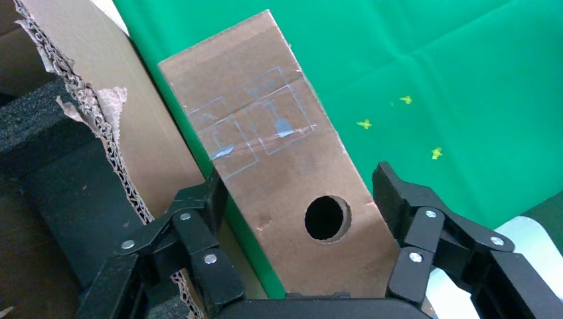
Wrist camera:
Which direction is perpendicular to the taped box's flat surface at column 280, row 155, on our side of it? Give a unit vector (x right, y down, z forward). (0.03, 0.02, -1.00)
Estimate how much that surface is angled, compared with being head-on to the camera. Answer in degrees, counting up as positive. 0
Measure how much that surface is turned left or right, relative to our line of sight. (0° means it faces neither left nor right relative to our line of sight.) right by 1 degree
